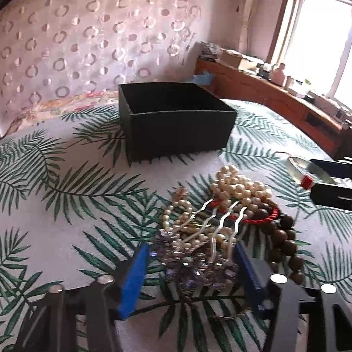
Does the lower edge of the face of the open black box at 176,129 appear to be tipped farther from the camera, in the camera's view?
Yes.
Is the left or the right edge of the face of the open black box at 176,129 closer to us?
Left.
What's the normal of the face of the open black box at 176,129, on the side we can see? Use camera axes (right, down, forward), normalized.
x=0.36, y=0.68, z=-0.65
